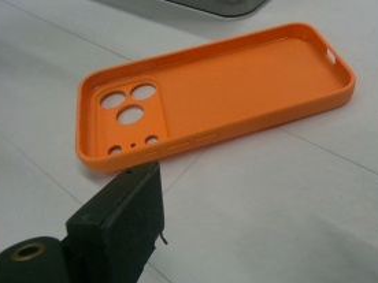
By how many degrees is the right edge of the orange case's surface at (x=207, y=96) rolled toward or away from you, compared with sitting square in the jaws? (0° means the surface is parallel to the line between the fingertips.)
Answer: 5 degrees toward.
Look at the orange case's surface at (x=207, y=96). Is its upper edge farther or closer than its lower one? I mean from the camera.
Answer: Farther.
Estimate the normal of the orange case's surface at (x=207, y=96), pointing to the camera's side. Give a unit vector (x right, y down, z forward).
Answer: x=-0.24, y=-0.61, z=-0.75
